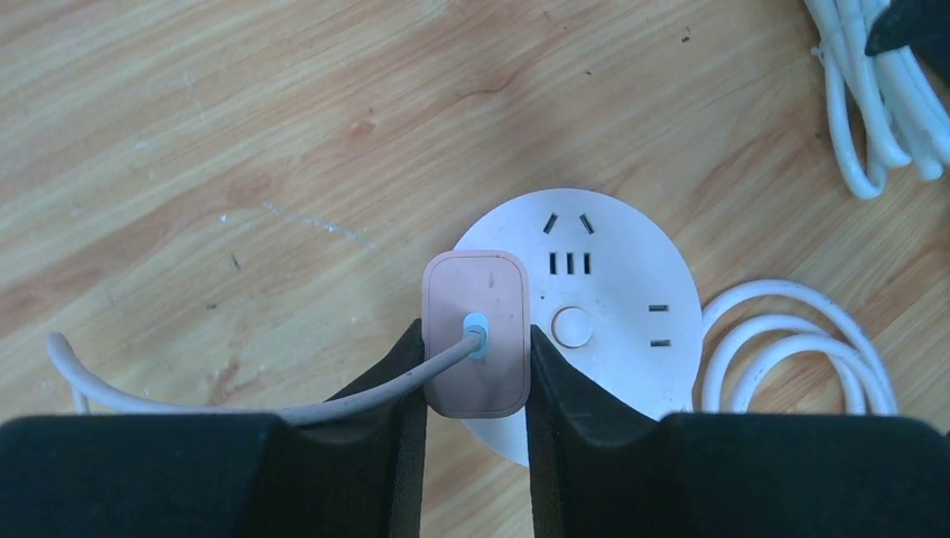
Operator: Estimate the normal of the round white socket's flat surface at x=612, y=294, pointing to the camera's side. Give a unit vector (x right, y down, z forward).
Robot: (0.16, -0.11, -0.98)
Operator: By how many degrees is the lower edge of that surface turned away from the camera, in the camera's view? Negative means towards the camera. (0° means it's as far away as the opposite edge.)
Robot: -4
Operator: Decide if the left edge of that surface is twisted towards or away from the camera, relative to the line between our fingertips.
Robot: towards the camera
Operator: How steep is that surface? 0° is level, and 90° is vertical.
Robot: 1 deg
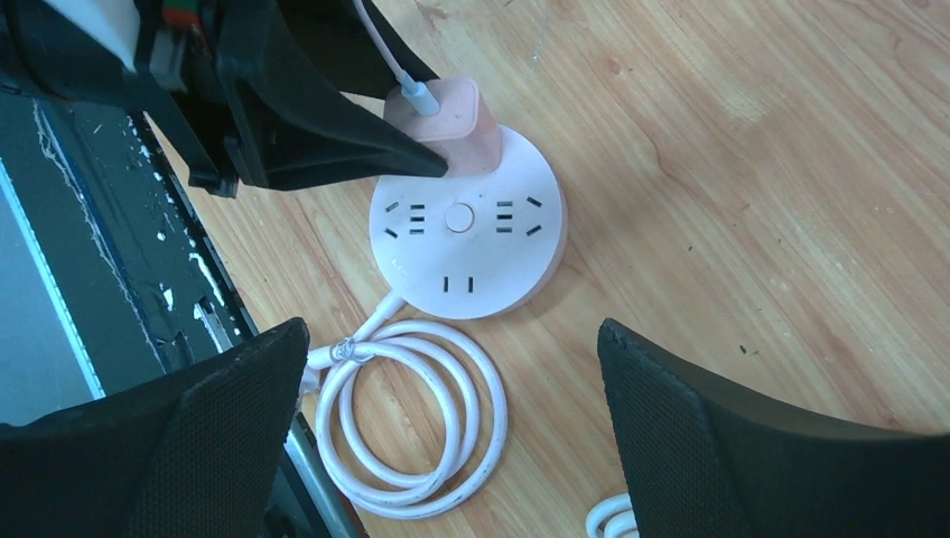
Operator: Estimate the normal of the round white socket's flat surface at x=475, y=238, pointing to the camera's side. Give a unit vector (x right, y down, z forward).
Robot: (-0.27, -0.04, -0.96)
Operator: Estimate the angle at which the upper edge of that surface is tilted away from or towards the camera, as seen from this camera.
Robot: 6 deg away from the camera
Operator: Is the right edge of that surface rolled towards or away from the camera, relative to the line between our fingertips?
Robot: towards the camera
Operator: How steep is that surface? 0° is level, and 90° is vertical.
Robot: 1 deg
